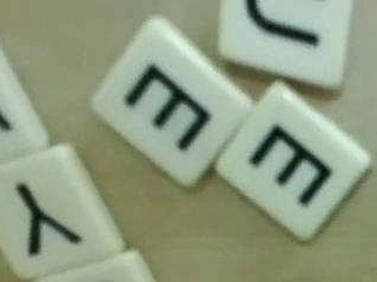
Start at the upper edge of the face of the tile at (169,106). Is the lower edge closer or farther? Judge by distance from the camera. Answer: Farther
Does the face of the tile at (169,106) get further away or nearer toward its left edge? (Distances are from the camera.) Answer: Further away
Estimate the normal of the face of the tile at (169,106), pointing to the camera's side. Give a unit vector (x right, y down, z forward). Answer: [-0.34, 0.19, -0.92]
